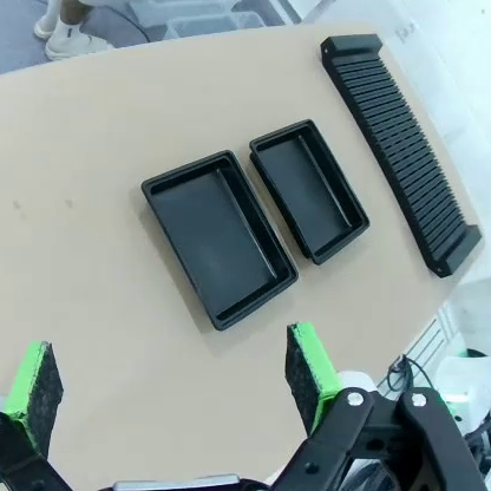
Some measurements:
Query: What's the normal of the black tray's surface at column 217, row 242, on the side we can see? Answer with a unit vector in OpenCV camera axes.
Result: (0.52, -0.23, -0.82)
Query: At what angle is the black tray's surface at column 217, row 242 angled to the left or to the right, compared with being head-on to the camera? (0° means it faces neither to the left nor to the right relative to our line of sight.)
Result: Right by 28°.
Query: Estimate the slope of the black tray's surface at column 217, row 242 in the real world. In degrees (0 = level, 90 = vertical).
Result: 1°.
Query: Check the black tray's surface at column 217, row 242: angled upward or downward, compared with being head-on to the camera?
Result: Up.
